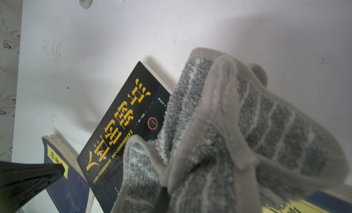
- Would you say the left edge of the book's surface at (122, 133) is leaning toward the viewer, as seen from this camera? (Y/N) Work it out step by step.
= Normal (right, down, forward): (-0.41, 0.02, -0.91)
Result: N
